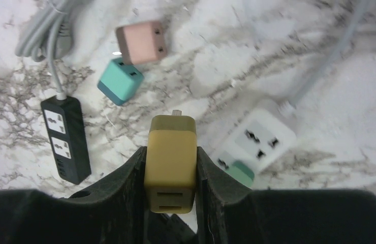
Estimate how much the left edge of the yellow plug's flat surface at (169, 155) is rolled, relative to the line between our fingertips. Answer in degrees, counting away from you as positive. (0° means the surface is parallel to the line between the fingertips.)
-1

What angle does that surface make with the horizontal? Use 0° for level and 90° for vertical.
65 degrees.

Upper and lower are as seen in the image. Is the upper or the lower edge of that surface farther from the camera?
Upper.

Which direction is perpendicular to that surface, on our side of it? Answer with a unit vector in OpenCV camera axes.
x=0.04, y=-0.58, z=-0.82

